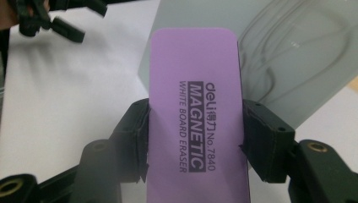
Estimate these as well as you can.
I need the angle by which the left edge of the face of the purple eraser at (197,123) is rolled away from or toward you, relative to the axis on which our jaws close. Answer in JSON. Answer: {"direction": "away", "degrees": 4}
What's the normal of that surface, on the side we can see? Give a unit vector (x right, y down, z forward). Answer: x=-0.05, y=-0.15, z=-0.99
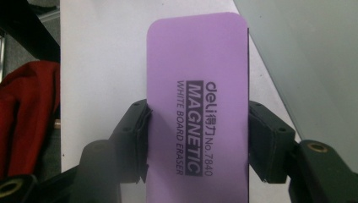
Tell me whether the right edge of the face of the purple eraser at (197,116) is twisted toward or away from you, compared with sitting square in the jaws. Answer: Toward.
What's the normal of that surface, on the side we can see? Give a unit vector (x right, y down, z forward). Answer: x=-0.23, y=-0.03, z=-0.97
